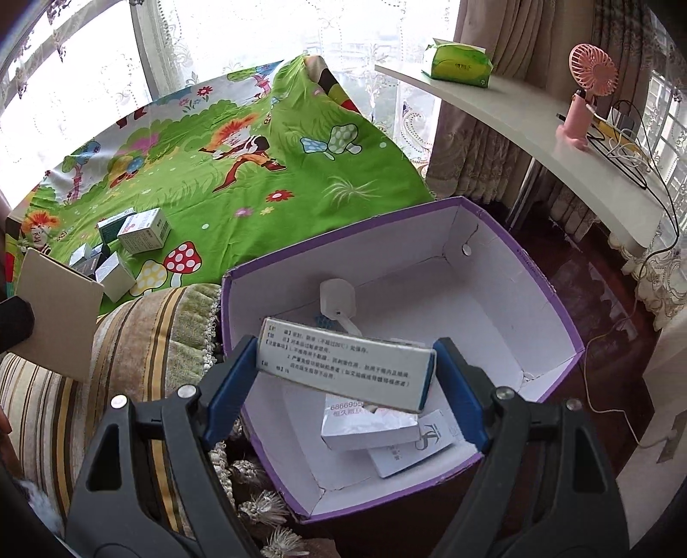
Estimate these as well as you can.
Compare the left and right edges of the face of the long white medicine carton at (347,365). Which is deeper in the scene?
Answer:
left
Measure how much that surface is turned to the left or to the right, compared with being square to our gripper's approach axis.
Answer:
16° left
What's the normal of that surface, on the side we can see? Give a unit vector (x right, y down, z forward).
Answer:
x=-0.25, y=-0.27, z=-0.93
